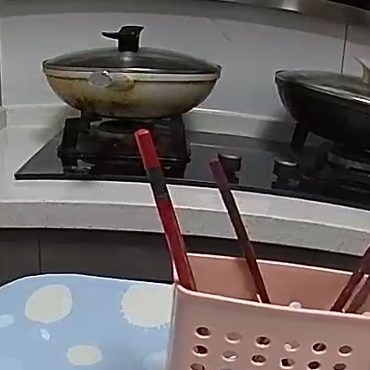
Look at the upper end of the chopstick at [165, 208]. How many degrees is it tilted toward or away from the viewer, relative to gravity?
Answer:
5° toward the viewer.
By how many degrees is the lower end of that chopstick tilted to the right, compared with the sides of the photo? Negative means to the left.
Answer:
17
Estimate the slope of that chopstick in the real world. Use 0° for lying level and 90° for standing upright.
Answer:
70°.
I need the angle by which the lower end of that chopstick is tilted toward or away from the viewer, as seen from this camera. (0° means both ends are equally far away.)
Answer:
24° away from the viewer.
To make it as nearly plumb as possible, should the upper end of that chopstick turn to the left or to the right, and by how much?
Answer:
Turn it 19° to the right.
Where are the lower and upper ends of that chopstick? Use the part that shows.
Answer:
[188, 290] and [140, 128]
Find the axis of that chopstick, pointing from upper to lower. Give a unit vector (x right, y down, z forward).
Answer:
[0.23, 0.90, 0.36]
